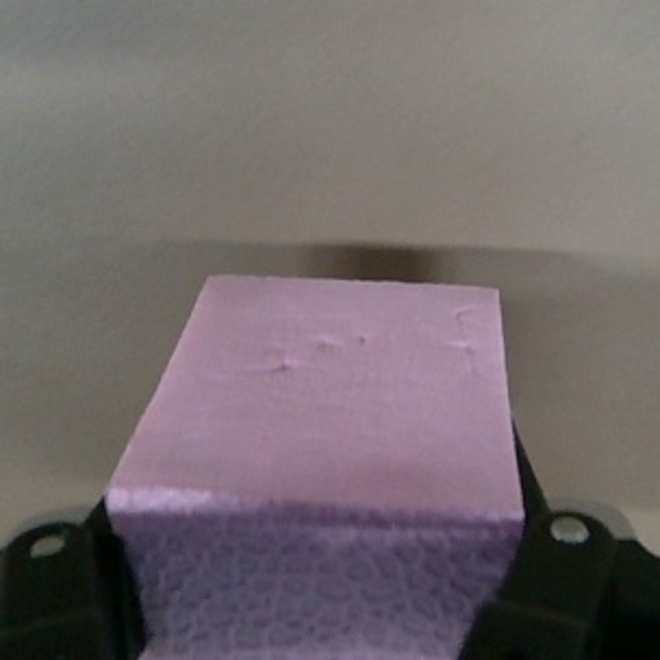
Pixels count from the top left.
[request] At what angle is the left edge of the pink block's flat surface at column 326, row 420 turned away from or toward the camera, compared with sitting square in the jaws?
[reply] 1° toward the camera
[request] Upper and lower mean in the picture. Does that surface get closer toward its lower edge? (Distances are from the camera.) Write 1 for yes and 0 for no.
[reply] 1
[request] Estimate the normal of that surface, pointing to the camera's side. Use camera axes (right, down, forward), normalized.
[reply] [-0.02, -0.84, -0.54]
